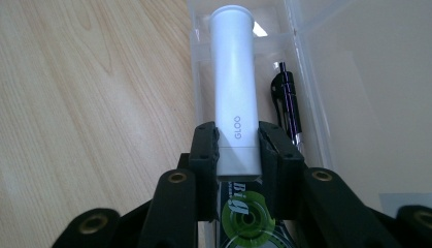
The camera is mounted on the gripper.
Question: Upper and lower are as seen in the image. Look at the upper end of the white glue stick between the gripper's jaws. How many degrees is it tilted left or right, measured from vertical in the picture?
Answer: 4 deg left

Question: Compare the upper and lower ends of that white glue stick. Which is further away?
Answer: The upper end

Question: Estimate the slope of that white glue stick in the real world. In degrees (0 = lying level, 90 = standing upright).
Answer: 0 deg

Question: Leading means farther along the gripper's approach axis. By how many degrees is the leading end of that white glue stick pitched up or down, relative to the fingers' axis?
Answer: 58 deg up

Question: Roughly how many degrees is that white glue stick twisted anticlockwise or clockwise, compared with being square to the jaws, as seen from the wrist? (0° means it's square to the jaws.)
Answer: 3 deg anticlockwise

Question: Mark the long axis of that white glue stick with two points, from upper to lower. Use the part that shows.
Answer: (x=230, y=5) and (x=242, y=181)

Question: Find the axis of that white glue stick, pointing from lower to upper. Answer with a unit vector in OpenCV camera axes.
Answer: (-0.04, -0.97, 0.24)

